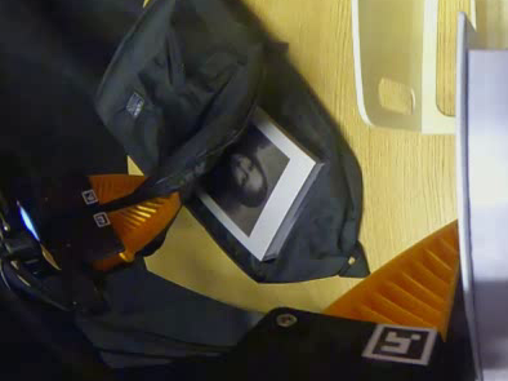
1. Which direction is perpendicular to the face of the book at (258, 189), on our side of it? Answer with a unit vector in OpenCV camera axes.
x=-0.69, y=0.12, z=-0.71
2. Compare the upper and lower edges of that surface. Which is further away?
The lower edge
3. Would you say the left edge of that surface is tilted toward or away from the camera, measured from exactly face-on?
Away from the camera
